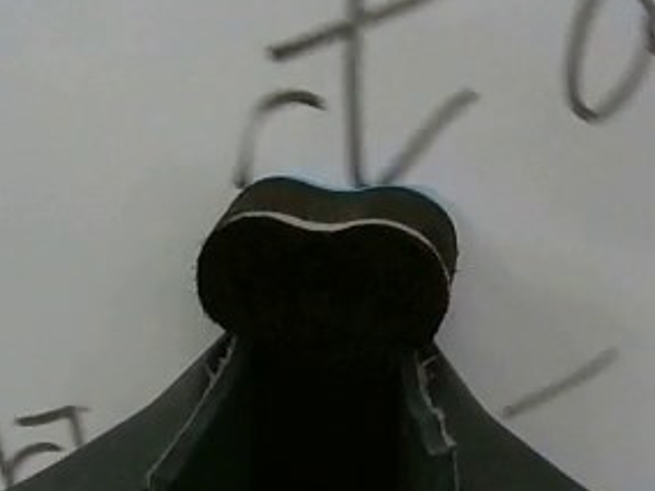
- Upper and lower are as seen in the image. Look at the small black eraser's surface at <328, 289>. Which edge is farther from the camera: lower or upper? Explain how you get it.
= Normal (right, down, forward): x=-0.18, y=0.30, z=-0.94
Result: the lower edge
